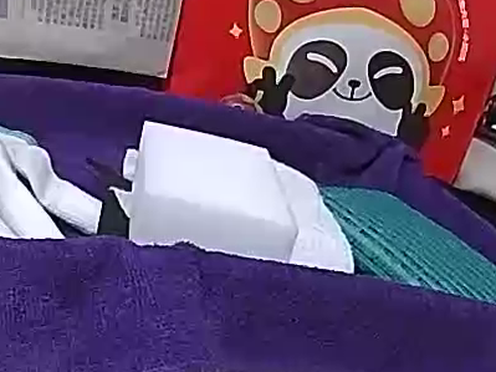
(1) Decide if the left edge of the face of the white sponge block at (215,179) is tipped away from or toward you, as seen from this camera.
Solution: Toward.
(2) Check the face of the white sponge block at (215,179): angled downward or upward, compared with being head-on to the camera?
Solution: Up.
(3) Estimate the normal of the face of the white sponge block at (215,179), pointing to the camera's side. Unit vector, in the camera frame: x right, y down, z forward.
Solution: [0.29, -0.89, -0.36]
